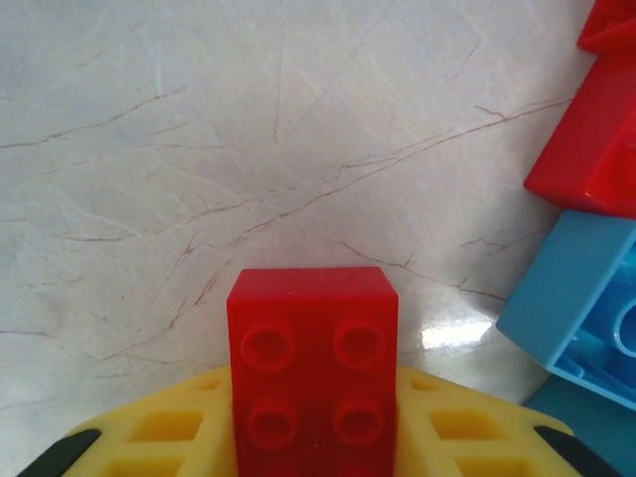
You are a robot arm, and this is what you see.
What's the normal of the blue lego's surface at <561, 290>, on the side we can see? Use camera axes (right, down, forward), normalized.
[-0.90, -0.41, -0.18]
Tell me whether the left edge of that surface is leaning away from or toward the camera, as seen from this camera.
away from the camera
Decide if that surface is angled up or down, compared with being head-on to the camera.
up
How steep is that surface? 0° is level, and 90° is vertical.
89°
